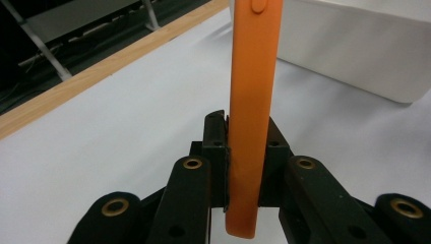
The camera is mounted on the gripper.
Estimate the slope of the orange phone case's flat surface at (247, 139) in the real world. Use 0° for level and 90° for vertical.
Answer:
60 degrees
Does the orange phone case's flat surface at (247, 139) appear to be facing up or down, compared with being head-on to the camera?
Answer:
down
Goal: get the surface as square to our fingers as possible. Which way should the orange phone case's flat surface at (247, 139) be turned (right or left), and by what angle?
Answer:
turn it 8 degrees right
